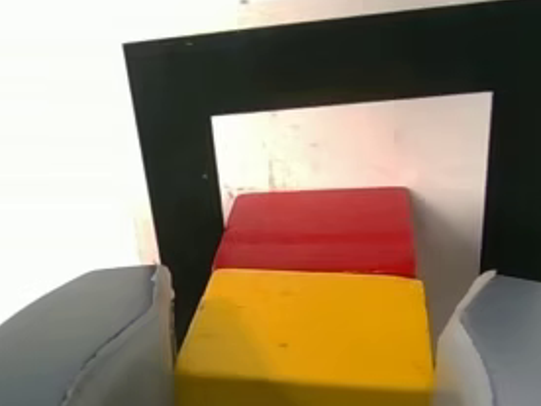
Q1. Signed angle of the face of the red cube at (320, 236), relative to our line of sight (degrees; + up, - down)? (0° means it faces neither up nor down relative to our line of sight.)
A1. 66

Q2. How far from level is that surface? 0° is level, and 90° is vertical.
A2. 89 deg

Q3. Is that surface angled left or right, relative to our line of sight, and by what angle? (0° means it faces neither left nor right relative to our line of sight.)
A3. Left by 4 deg

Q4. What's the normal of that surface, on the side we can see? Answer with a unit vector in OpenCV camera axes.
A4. [-0.06, -0.93, -0.37]

